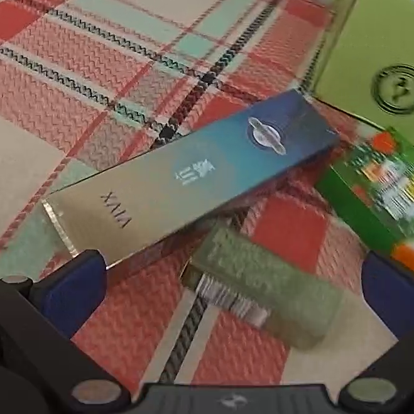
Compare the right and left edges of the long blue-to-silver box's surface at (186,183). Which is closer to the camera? The left edge.
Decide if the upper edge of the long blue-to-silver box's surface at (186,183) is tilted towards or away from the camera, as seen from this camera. Away from the camera.
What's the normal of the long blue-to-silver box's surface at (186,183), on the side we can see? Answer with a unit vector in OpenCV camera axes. [0.23, -0.51, -0.83]
